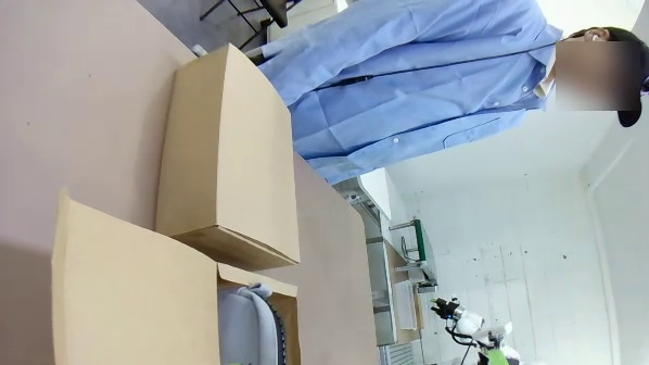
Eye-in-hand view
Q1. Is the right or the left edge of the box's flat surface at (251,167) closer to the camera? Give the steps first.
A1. Normal (right, down, forward): [0.92, -0.21, -0.32]
Result: Left.

